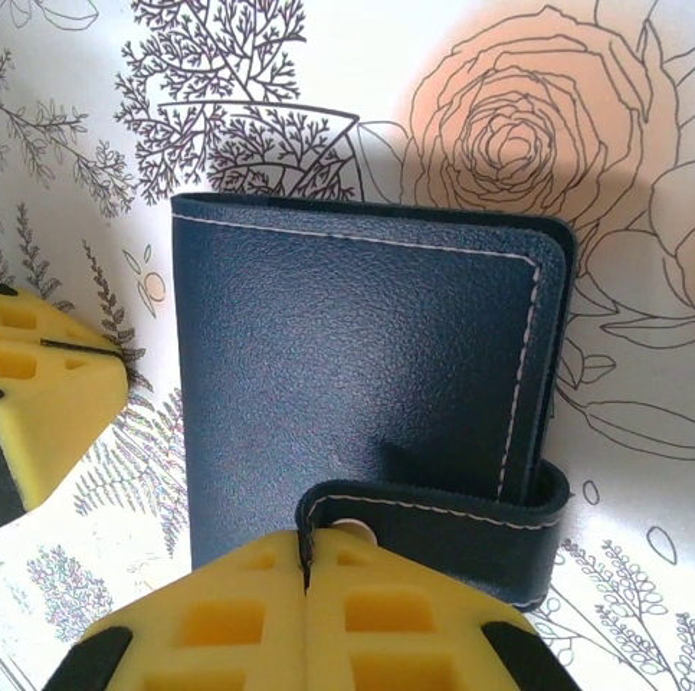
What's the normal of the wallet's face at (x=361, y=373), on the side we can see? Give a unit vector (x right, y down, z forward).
(-0.46, 0.30, -0.84)
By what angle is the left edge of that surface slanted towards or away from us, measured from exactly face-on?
28 degrees away
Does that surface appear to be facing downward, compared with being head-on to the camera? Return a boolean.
true
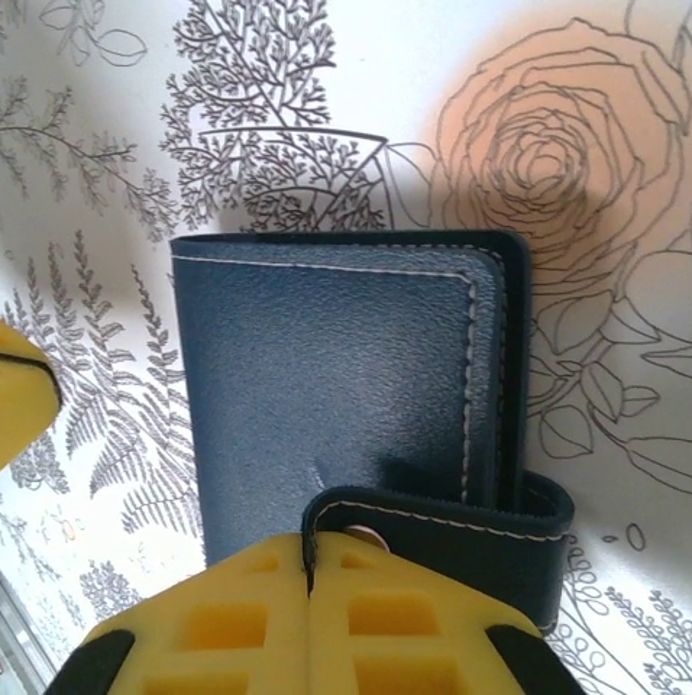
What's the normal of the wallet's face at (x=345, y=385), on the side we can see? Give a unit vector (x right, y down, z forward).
(-0.57, 0.25, -0.78)
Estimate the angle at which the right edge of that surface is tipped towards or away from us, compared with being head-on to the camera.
37 degrees towards
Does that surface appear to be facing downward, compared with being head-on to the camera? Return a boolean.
true
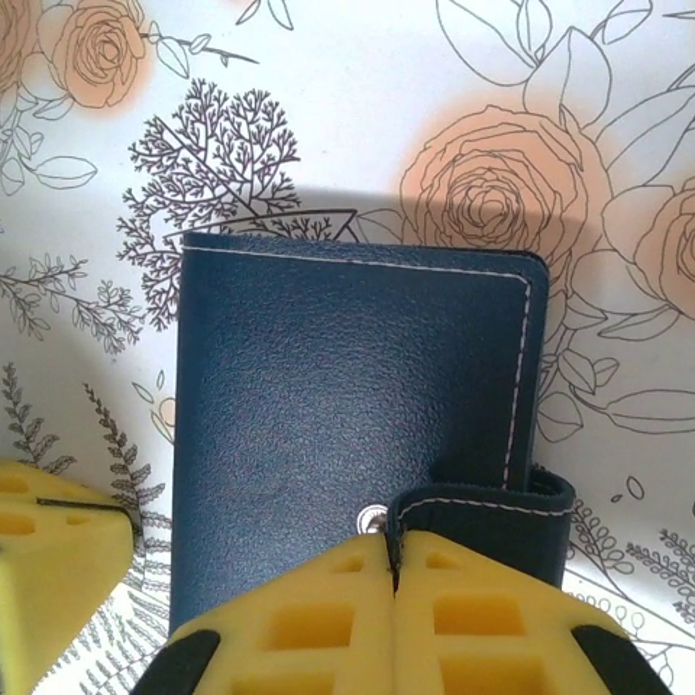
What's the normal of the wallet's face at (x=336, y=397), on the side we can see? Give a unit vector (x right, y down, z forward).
(-0.39, 0.10, -0.91)
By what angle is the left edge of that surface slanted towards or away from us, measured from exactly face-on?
25 degrees away
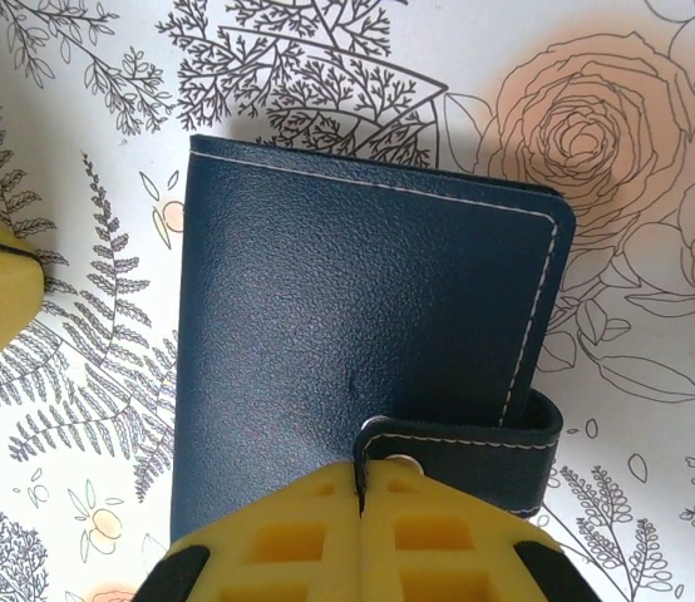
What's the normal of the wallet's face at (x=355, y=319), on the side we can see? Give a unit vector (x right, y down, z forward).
(-0.26, 0.25, -0.93)
